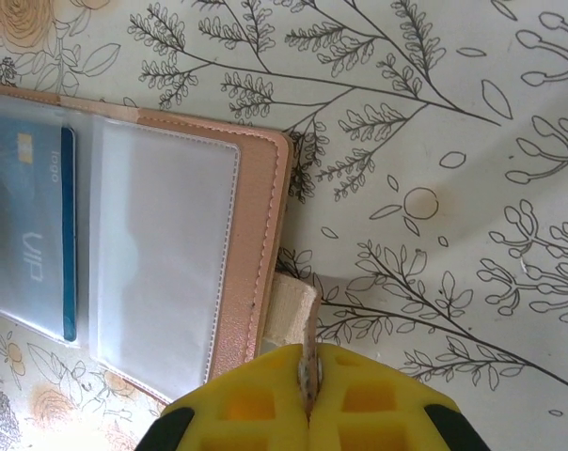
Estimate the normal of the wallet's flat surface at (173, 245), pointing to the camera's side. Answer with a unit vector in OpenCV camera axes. (-0.45, 0.13, -0.88)
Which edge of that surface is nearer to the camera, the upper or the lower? upper
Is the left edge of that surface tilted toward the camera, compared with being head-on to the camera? no
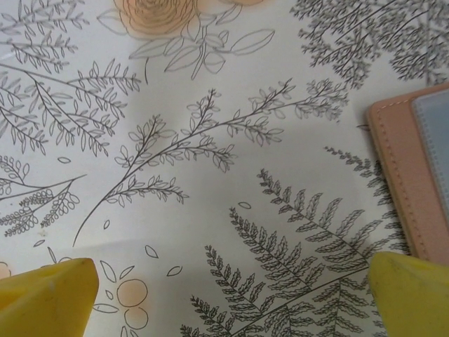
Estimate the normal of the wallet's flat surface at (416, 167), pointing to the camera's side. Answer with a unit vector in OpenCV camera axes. (-0.06, -0.09, -0.99)
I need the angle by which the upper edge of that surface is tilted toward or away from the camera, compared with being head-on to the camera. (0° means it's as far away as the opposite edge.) away by 7 degrees
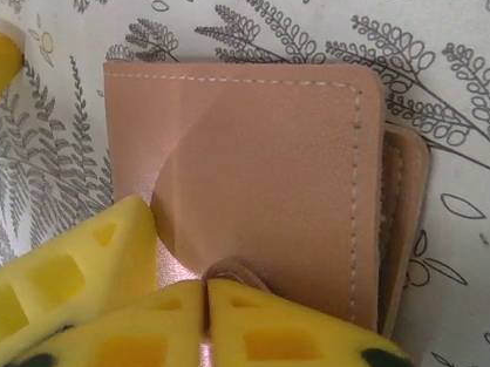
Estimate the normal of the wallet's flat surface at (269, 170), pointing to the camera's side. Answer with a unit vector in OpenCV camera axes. (-0.63, 0.26, -0.74)
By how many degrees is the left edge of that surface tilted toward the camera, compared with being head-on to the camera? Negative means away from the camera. -37
